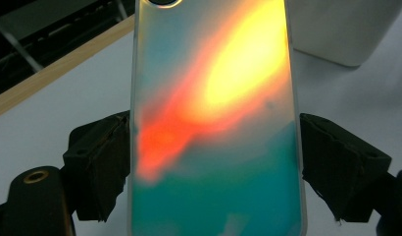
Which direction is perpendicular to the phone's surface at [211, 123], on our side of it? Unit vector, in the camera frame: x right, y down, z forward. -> [0.08, -0.13, -0.99]
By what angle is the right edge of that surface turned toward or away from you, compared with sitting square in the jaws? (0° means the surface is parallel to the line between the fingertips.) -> 3° away
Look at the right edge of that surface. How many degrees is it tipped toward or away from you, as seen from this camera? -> 7° away
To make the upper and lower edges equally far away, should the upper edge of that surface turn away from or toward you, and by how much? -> Turn it 6° toward me
